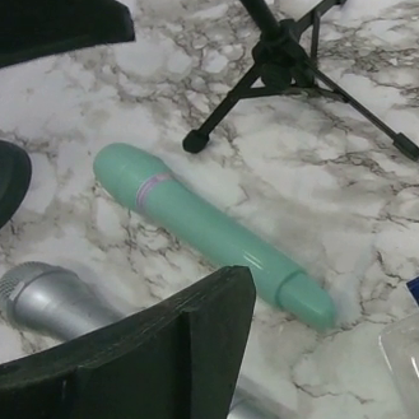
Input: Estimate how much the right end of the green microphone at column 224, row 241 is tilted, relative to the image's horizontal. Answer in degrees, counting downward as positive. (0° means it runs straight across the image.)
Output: 35
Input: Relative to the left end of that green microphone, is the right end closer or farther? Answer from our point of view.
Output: Closer.
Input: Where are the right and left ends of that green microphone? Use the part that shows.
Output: column 336, row 320 and column 98, row 153
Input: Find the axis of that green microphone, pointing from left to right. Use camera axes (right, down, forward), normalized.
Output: (0.63, 0.45, -0.64)
